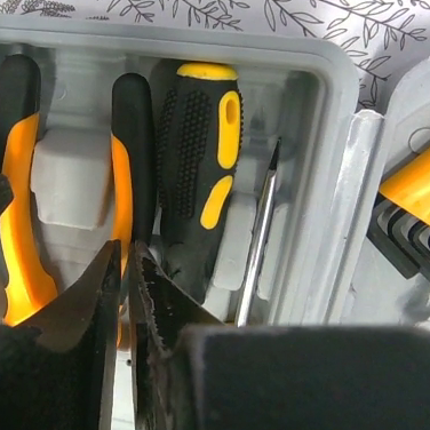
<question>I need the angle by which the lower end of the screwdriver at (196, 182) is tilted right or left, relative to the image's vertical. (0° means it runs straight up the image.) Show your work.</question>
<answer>Ends: lower (182, 300); upper (209, 63)
Result: 6° left</answer>
